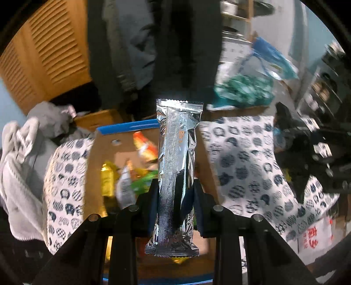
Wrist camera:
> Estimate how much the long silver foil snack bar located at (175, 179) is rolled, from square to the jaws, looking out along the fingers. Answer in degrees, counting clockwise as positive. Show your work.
Ends: upper (179, 99); lower (171, 257)
Axis, lower to upper (right, down, forward): x=0.05, y=-0.91, z=0.40
Fingers: x=-0.02, y=-0.23, z=0.97
Result: 4
